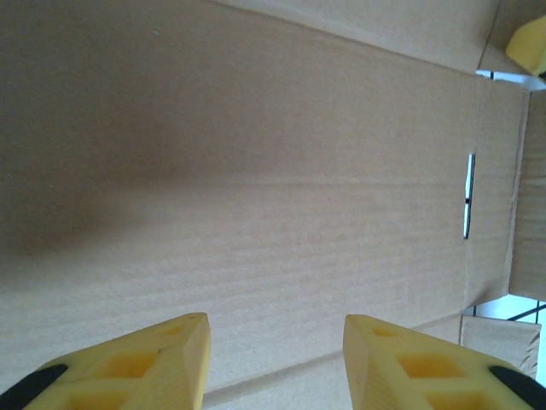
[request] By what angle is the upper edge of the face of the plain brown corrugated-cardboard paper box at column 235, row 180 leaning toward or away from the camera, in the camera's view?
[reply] toward by 1 deg
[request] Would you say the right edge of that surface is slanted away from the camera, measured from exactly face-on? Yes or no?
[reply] yes
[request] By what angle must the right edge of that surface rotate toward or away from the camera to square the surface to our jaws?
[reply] turn it toward the camera by 30 deg
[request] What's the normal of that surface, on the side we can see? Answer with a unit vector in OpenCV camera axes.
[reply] x=0.50, y=0.09, z=-0.86
